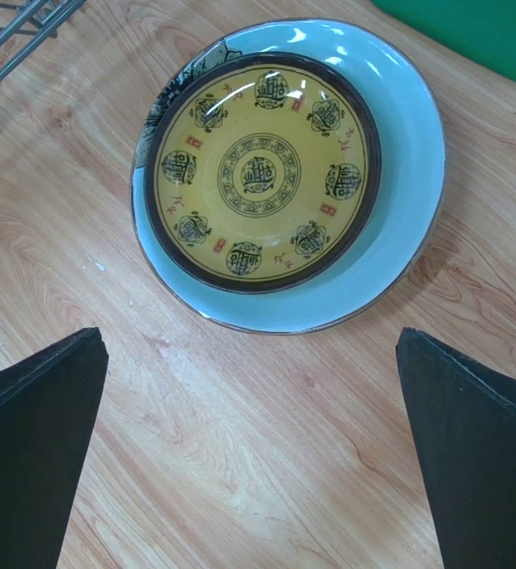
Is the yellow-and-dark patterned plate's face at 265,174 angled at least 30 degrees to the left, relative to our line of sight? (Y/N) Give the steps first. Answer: Normal (right, down, forward): [-0.28, -0.06, -0.96]
Result: N
